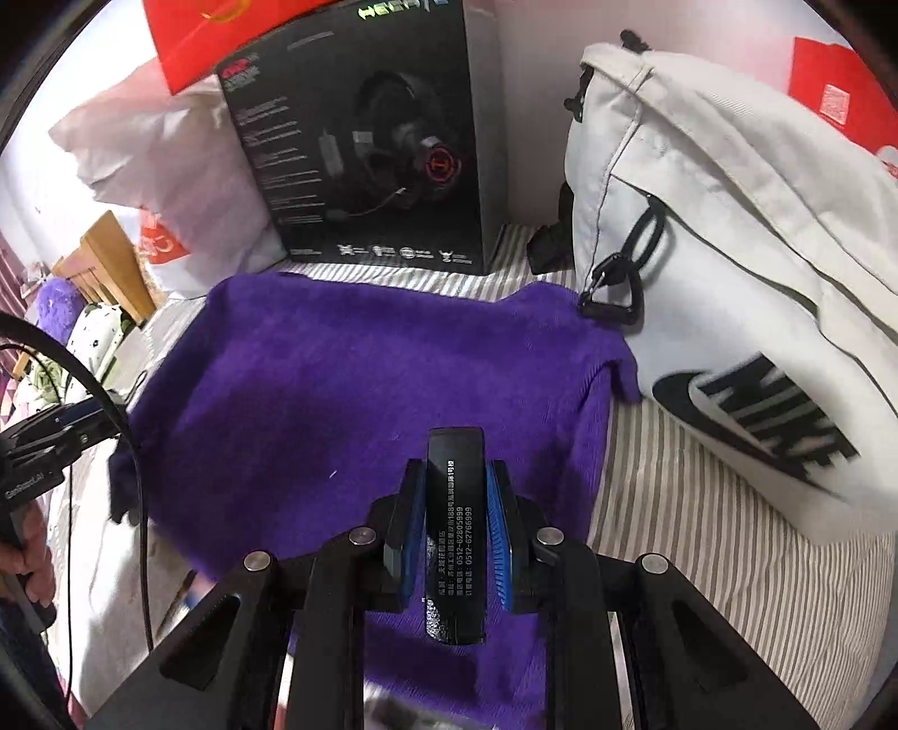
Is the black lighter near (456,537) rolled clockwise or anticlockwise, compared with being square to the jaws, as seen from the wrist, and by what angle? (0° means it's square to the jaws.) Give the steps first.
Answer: Ends: upper (456,427); lower (457,646)
Axis, lower to upper (right, down, forward): x=0.01, y=-0.87, z=0.50
Fingers: x=0.02, y=-0.21, z=0.98
Result: 0 deg.
